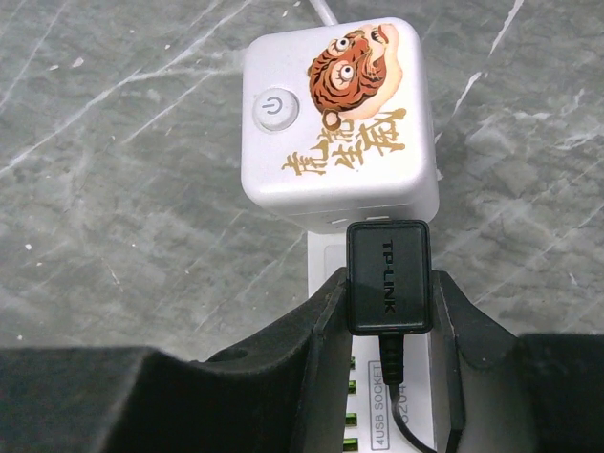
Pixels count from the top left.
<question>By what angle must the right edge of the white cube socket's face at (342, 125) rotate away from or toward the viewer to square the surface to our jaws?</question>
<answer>turn it away from the viewer by 5 degrees</answer>
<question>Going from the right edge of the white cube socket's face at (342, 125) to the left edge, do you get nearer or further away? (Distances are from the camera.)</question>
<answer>further away</answer>
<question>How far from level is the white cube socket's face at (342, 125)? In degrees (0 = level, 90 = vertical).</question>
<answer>5 degrees</answer>
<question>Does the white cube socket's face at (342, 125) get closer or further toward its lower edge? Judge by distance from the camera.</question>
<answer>closer</answer>
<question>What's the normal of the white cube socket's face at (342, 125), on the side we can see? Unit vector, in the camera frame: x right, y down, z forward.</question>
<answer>x=-0.34, y=-0.16, z=-0.93</answer>
